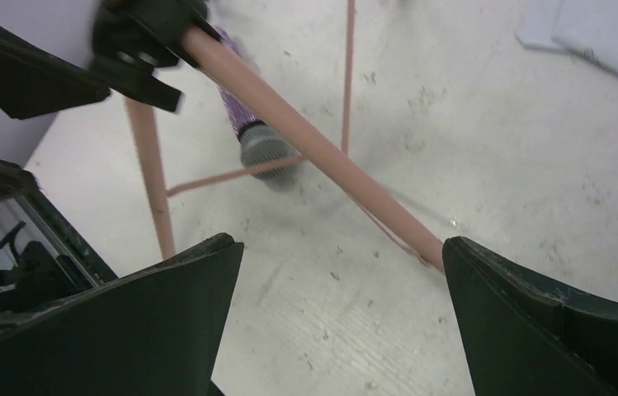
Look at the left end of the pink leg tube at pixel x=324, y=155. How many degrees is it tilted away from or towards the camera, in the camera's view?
Towards by 13 deg.
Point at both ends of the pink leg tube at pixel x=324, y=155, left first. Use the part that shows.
x=186, y=33 and x=449, y=265
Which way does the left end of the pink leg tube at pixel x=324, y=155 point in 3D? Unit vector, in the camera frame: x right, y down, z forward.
(-0.75, -0.62, -0.23)
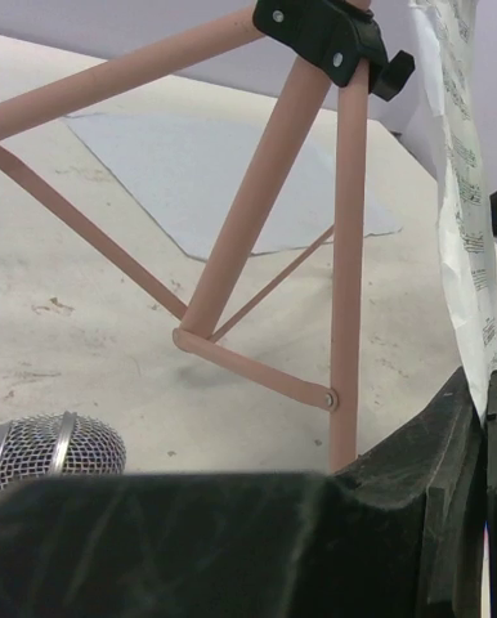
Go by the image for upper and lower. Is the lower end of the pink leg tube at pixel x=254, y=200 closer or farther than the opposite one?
Farther.
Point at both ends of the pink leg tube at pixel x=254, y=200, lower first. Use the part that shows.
x=194, y=335 and x=315, y=66
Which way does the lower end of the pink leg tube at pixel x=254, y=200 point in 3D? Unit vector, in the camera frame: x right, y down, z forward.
(-0.32, 0.70, 0.64)
